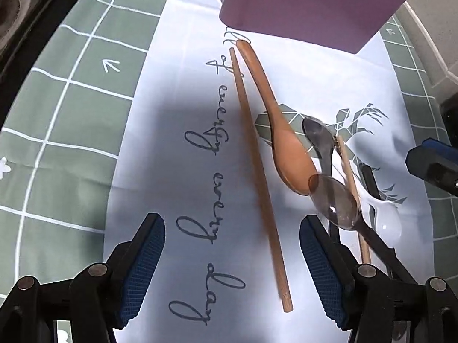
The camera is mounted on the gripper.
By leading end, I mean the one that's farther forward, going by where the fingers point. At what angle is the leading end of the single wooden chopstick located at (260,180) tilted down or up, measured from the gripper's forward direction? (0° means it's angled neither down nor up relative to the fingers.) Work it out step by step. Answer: Ends: upper (230,48); lower (286,312)
Axis, lower to upper (right, down, forward): (-0.17, -0.94, 0.29)
Fingers: (0.00, -0.35, 0.94)
Result: 52° up
